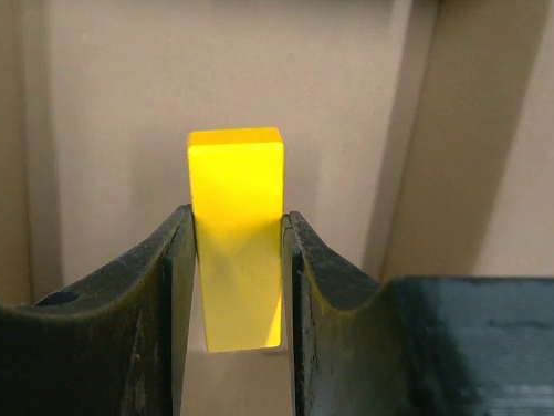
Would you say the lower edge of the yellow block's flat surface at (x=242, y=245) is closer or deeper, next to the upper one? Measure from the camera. deeper
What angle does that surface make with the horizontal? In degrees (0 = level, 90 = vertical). 12°
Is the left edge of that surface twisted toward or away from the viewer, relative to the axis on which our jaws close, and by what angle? toward the viewer by 6°
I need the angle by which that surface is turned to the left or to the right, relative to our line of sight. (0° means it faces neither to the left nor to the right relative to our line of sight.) to the right by 4°
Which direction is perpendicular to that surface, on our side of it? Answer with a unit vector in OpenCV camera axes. (0.13, 0.52, -0.84)
